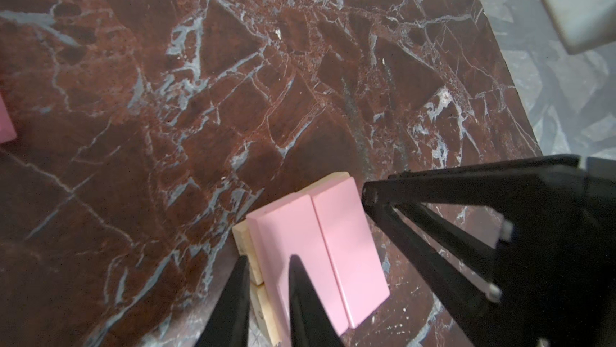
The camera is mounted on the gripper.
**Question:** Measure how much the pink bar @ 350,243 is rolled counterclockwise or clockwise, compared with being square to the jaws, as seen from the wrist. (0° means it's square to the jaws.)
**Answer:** counterclockwise by 20°

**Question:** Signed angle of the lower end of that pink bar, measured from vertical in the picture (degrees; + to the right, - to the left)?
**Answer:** 17

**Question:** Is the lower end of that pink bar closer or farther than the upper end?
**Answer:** farther

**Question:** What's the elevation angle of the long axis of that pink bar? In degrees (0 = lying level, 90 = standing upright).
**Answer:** 0°

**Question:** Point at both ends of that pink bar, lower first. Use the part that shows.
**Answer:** 375,324 and 330,179

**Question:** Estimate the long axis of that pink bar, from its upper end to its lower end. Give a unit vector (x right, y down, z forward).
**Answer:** x=0.30, y=0.95, z=0.13

